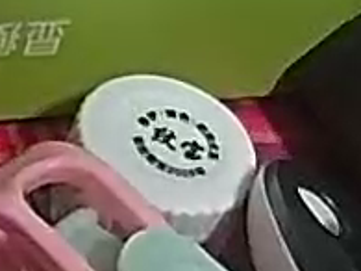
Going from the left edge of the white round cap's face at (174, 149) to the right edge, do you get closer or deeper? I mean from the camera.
deeper

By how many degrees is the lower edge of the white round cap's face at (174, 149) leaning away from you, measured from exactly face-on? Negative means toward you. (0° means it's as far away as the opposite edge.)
-45

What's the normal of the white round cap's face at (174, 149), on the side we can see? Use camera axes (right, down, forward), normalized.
[0.30, -0.68, -0.66]

